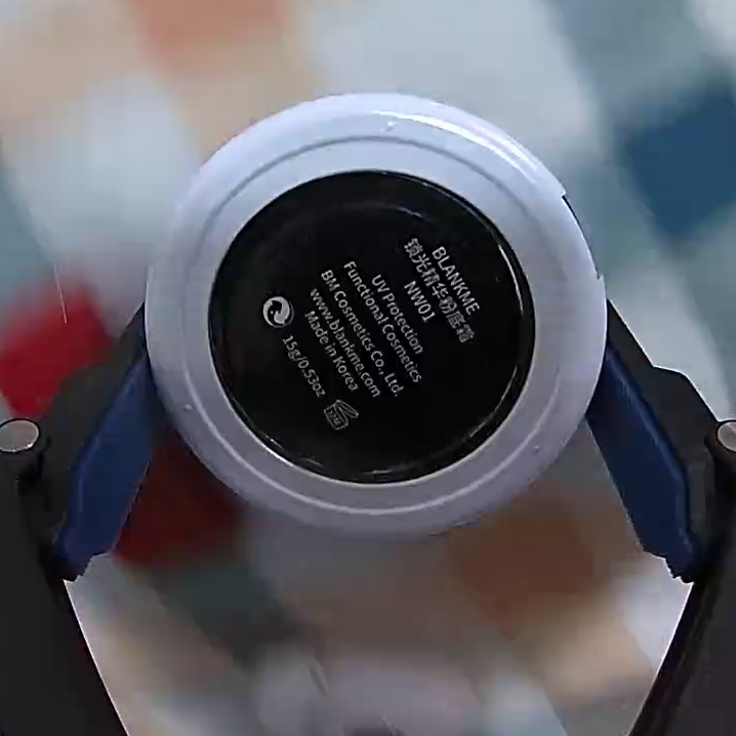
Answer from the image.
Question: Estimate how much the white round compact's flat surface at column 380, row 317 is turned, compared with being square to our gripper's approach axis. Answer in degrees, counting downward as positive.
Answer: -18

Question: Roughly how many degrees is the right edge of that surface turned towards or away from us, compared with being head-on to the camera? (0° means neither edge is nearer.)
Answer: 3° towards.

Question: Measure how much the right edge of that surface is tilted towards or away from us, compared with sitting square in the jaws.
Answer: 3° towards.

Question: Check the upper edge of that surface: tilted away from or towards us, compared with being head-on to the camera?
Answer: Towards.

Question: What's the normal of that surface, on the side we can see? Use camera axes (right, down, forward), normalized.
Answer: (-0.06, 0.29, -0.95)

